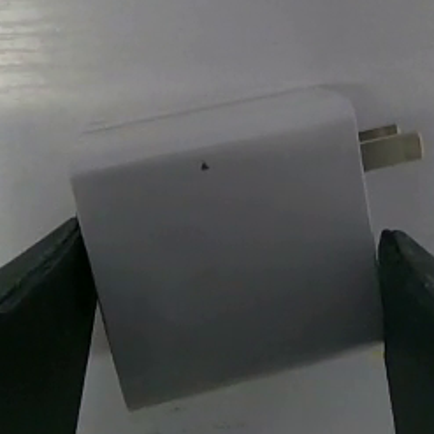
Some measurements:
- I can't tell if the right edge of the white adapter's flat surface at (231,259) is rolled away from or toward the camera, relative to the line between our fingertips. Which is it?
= away from the camera
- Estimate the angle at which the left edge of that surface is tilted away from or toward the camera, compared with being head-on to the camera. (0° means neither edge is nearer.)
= 7 degrees toward the camera
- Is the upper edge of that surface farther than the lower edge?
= nope
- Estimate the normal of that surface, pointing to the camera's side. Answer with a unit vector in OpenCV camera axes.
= [0.10, 0.21, -0.97]
